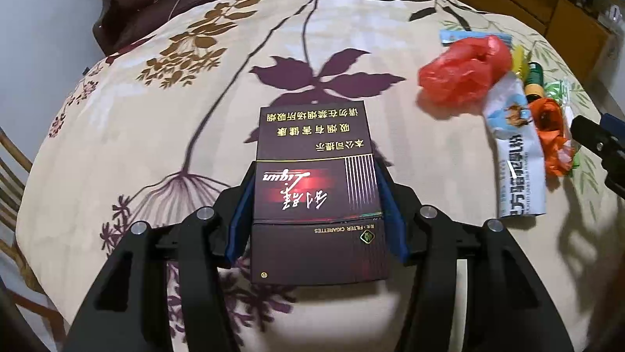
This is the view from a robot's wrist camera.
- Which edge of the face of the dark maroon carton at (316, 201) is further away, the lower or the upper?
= Upper
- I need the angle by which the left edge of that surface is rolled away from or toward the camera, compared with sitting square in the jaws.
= 4° away
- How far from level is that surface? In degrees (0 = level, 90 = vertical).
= 5°
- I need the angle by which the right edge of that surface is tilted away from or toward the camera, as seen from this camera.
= 3° toward
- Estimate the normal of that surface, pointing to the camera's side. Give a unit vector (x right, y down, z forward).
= (-0.06, -0.38, -0.92)
